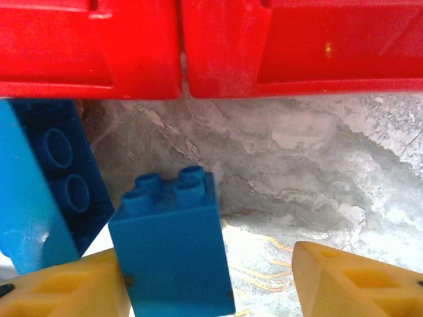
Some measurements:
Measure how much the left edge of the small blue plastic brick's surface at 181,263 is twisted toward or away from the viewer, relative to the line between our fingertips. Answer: 2° toward
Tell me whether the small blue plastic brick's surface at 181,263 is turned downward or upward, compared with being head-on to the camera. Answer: down
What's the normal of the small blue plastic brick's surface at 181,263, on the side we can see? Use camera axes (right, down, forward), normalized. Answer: [0.03, 0.25, -0.97]
